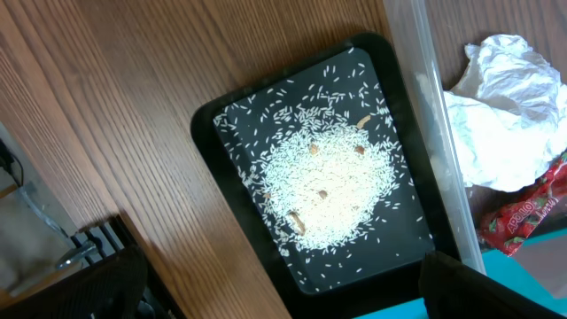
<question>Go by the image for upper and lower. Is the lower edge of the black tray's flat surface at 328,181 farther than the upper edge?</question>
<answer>Yes</answer>
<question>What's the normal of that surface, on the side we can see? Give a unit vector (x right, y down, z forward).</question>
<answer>[-0.06, 0.31, -0.95]</answer>
